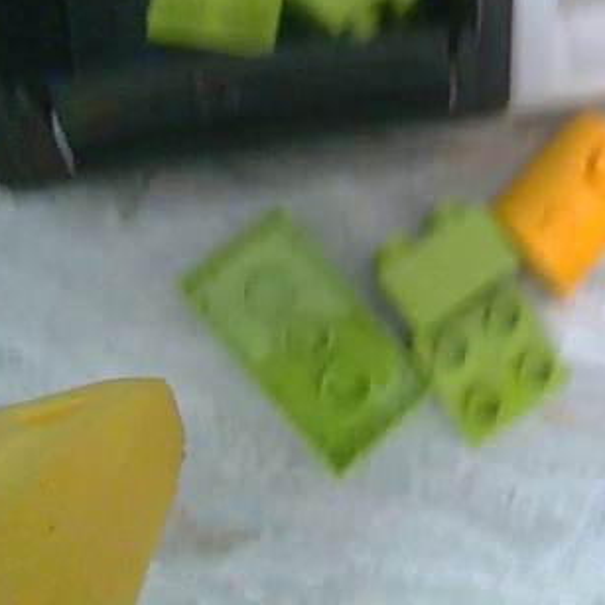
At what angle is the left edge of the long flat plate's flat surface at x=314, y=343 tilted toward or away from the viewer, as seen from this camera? Away by 4°.
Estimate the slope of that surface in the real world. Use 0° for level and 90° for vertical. 3°.
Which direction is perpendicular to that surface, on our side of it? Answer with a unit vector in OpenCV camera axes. (-0.09, -0.01, -1.00)
